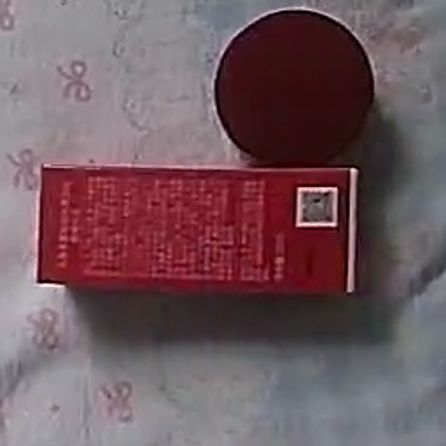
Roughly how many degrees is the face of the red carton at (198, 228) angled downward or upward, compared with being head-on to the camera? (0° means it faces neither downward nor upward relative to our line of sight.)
down by 2 deg

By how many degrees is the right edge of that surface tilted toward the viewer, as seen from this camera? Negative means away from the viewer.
4

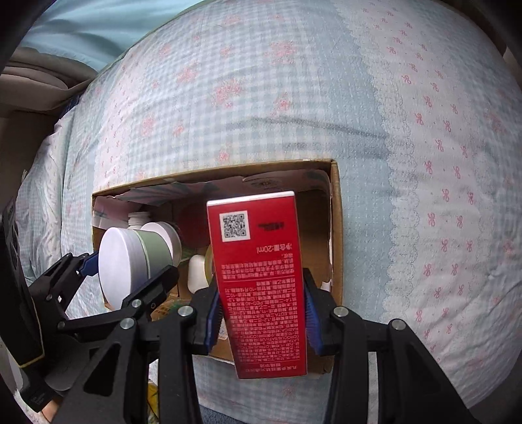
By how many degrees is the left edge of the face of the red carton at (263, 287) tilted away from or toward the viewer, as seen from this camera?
away by 1 deg

